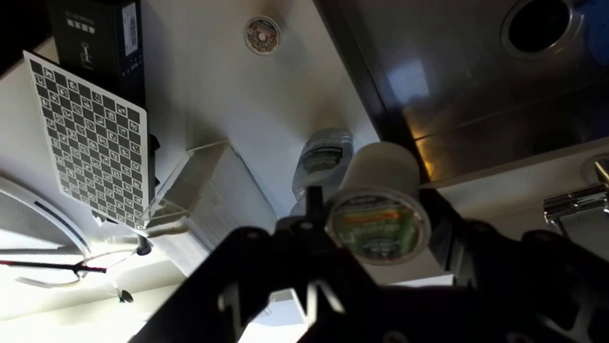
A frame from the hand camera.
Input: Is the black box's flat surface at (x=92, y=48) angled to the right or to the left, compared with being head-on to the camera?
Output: Left.
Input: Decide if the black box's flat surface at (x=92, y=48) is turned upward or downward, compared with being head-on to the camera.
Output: Down.
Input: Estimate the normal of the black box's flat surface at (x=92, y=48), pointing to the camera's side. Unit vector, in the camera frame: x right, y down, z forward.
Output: x=-0.18, y=0.62, z=-0.77
